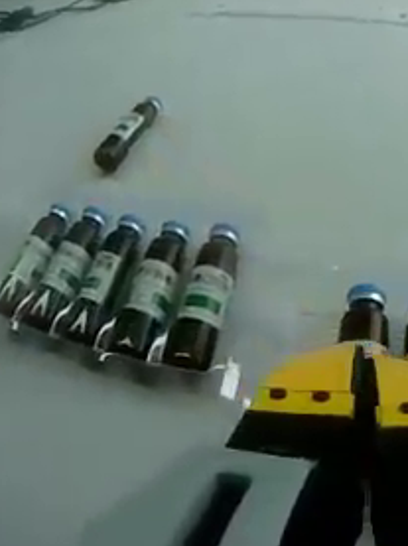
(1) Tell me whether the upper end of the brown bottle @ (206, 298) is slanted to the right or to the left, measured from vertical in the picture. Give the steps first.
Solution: Ends: upper (230, 227); lower (184, 370)
Result: Right.
